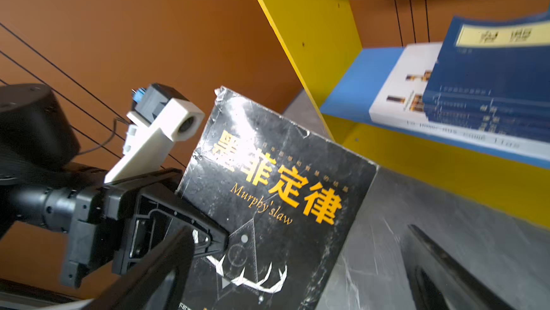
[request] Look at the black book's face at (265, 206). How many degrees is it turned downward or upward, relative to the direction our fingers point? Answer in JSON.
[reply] {"direction": "up", "degrees": 30}
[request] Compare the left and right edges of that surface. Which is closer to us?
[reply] right
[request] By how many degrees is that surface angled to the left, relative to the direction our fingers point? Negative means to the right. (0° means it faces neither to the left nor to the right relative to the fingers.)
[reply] 14
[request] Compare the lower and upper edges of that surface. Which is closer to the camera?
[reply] upper
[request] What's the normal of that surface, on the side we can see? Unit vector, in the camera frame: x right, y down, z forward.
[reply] (-0.30, 0.12, -0.95)
